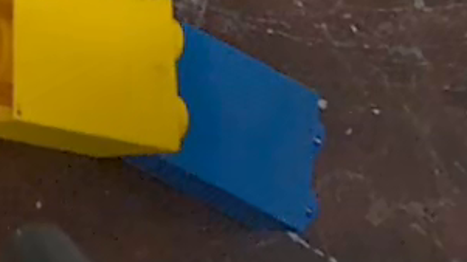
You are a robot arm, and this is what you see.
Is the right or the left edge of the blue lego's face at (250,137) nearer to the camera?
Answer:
Left.
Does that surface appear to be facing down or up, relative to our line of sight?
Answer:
Up.
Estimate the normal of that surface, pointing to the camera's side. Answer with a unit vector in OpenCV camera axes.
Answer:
x=0.61, y=-0.12, z=-0.78
